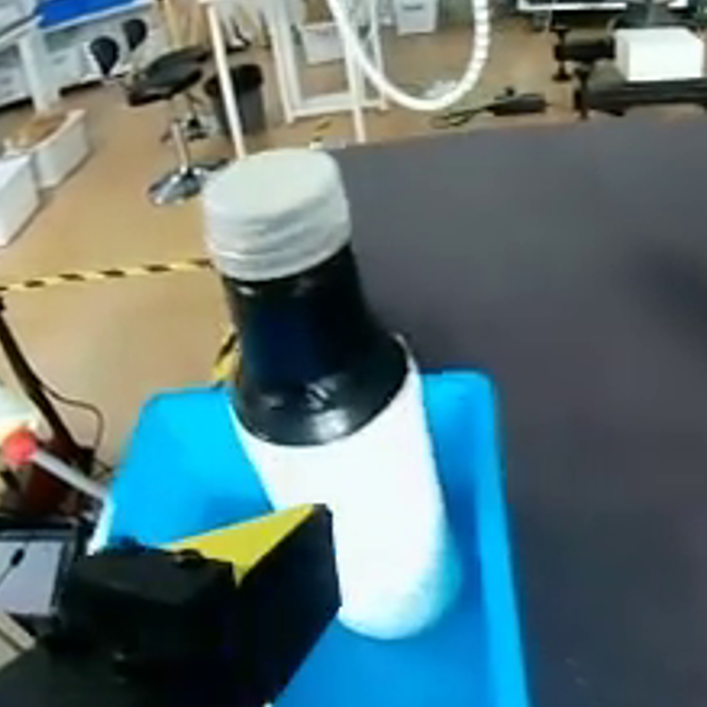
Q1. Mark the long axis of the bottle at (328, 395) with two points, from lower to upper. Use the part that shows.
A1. (431, 626) and (253, 155)

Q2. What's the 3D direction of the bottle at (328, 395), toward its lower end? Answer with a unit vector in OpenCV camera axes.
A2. x=0.26, y=0.81, z=0.53

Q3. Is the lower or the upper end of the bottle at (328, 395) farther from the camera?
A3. lower

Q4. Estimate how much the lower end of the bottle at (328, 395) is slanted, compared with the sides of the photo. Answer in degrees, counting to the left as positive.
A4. -21

